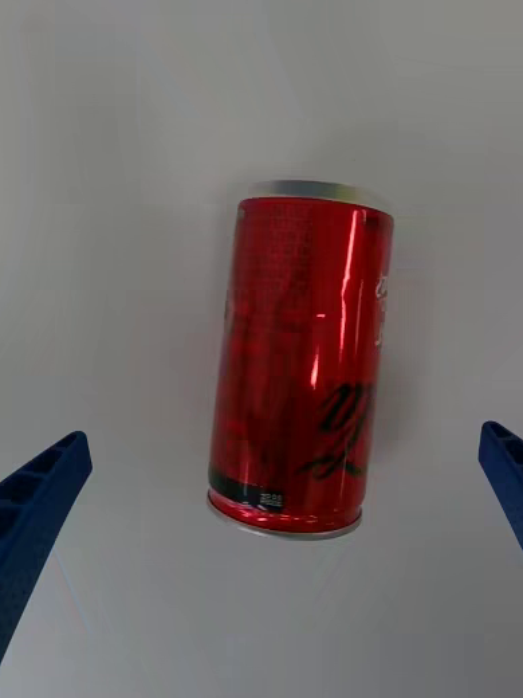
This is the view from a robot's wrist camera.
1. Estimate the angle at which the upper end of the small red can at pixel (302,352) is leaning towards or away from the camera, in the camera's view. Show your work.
Ends: upper (321,182); lower (281,535)
Axis, lower to upper (right, down, forward): x=0.11, y=-0.99, z=-0.08
Result: towards the camera by 5°
